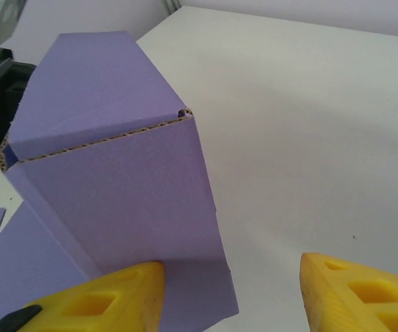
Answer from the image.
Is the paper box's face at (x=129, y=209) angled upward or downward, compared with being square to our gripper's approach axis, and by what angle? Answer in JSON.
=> {"direction": "down", "degrees": 6}
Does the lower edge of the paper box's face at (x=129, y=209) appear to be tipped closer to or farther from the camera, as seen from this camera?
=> Farther
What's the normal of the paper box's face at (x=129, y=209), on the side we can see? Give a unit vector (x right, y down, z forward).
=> [0.20, 0.51, -0.84]
